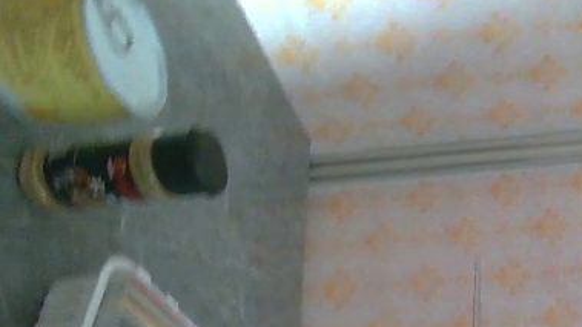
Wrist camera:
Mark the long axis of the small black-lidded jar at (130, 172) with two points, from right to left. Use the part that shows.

(225, 161) and (20, 183)

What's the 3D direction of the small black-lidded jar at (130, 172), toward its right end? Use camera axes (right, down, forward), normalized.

x=0.94, y=-0.13, z=-0.30

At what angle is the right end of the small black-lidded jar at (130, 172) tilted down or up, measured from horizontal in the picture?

up by 6 degrees

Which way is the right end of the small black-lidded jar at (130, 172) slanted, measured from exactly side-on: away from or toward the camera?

toward

